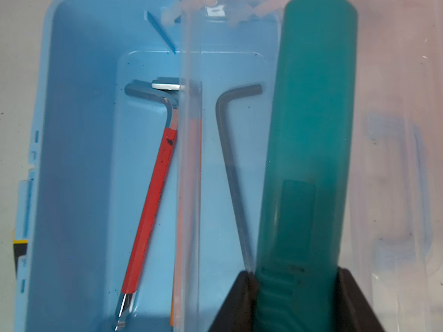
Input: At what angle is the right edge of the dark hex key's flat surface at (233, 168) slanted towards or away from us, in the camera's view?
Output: towards by 8 degrees
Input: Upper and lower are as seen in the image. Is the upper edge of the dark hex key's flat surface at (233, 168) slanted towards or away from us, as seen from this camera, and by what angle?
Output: away by 1 degree
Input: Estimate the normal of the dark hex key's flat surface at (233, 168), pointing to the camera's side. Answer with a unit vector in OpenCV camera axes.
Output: (-0.18, -0.03, -0.98)
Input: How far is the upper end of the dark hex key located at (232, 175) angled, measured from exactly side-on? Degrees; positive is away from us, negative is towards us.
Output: 1
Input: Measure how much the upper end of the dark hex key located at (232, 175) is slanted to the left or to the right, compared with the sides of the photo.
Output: left by 10 degrees
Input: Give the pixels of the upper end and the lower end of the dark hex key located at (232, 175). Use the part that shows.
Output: (216, 84) and (250, 272)
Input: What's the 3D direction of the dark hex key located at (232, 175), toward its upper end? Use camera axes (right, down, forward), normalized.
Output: (-0.19, -0.98, 0.06)
